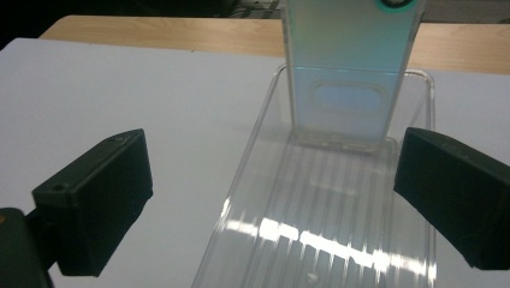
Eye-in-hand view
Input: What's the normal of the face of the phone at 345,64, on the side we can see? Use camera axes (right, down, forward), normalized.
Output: [-0.33, 0.75, -0.57]
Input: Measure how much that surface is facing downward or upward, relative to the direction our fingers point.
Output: 35 degrees downward
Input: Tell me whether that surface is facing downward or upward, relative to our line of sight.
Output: downward
